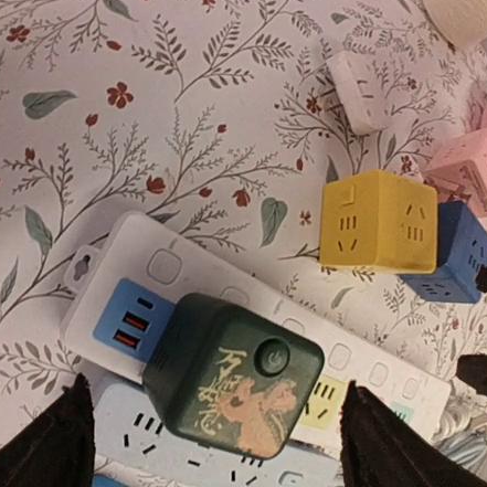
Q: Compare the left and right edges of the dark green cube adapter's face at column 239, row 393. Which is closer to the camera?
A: Left.
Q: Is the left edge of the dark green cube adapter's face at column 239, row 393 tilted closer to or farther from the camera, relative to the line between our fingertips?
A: Closer.
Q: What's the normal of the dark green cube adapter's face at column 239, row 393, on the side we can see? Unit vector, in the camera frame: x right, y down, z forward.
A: x=0.40, y=-0.04, z=-0.91
